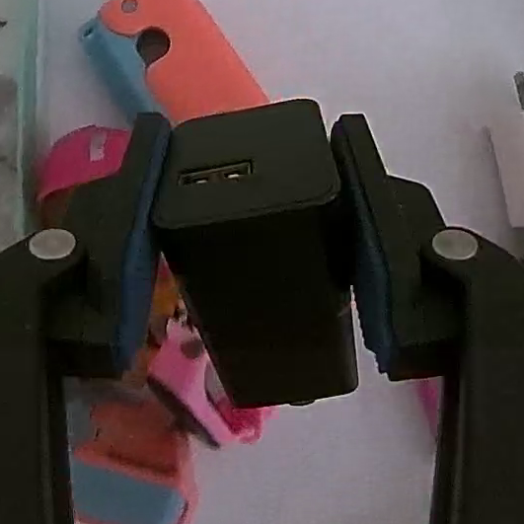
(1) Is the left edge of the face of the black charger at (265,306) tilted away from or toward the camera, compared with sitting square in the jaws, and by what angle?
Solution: 0°
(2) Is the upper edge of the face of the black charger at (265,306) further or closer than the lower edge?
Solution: Closer
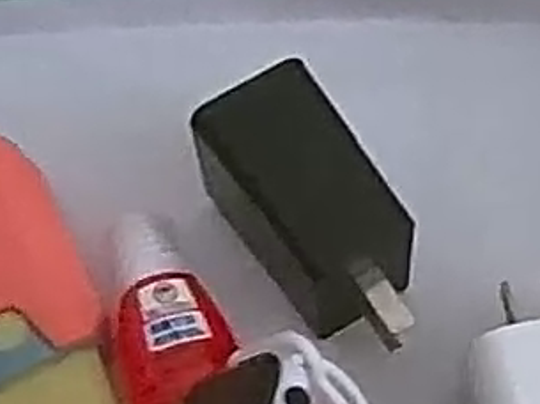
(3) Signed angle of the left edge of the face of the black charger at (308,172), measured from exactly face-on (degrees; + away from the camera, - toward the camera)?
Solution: 2
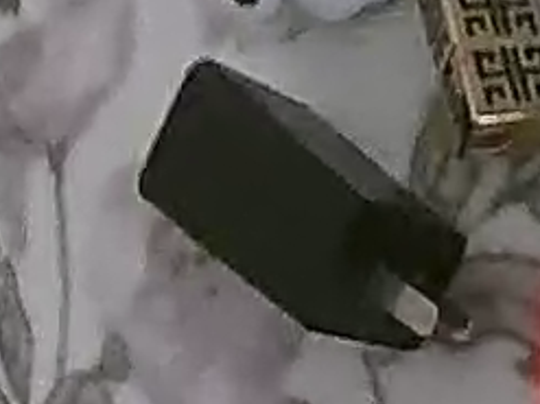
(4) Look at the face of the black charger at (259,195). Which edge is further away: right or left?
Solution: The left edge
